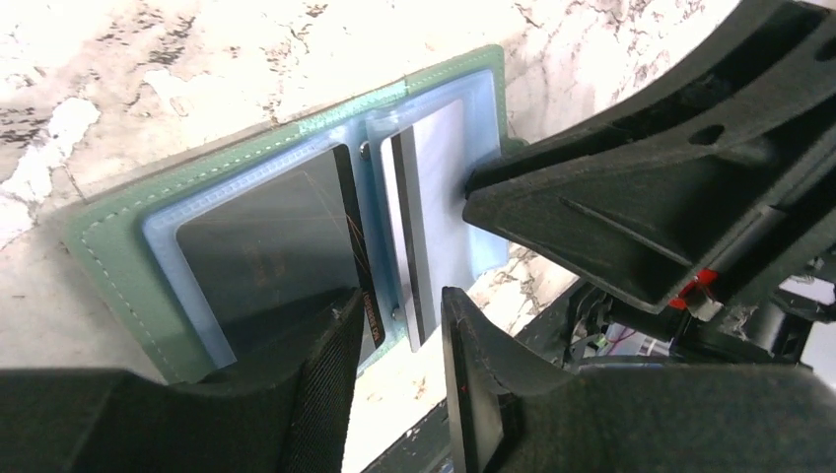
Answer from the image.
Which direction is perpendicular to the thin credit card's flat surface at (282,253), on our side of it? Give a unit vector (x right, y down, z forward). x=0.75, y=0.26, z=-0.61
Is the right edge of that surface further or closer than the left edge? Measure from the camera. further
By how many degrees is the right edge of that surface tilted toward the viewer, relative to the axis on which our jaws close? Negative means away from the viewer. -48
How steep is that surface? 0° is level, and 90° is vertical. 2 deg
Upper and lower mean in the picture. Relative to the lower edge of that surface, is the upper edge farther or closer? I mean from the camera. closer
